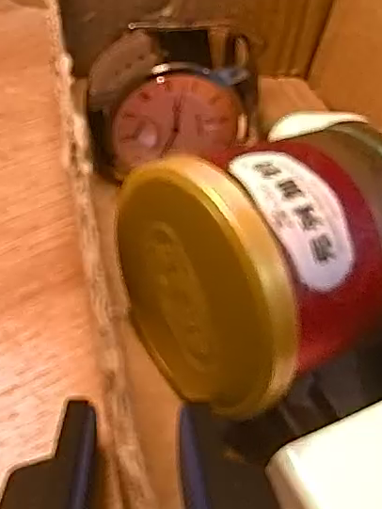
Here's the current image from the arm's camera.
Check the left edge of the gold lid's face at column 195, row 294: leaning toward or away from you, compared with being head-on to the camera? Away.
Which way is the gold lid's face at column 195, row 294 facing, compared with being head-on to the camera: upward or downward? Down.
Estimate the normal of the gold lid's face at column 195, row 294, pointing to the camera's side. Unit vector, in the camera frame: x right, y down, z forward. [-0.79, 0.31, -0.53]
